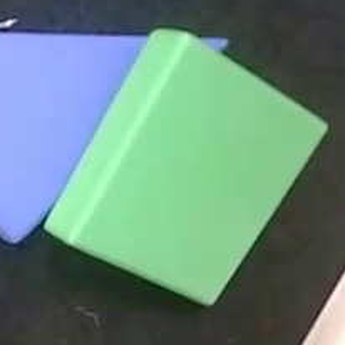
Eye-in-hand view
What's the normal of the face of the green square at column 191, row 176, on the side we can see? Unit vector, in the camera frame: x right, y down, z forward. [0.47, 0.16, -0.87]
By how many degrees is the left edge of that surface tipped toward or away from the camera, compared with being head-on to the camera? toward by 30°
